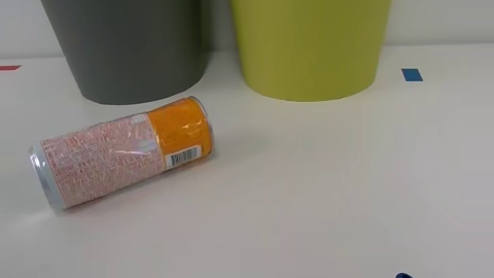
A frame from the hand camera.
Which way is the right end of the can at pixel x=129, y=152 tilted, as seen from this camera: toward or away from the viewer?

away from the viewer

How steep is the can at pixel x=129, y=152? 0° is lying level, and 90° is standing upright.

2°

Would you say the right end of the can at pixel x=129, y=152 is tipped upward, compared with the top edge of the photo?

yes

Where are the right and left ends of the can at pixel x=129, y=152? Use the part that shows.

x=209, y=122 and x=41, y=186

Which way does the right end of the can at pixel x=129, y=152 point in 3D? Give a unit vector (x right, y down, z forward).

x=0.84, y=-0.35, z=0.41

